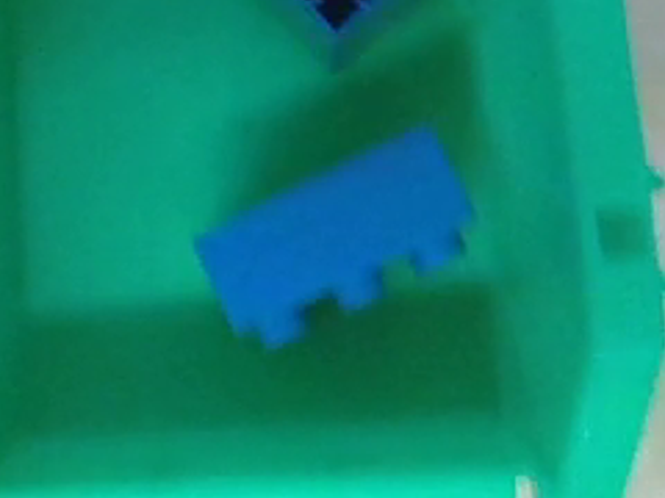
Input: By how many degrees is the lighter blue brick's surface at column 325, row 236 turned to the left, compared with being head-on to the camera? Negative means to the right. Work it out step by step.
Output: Normal (right, down, forward): [-0.03, -0.05, -1.00]
Result: 2
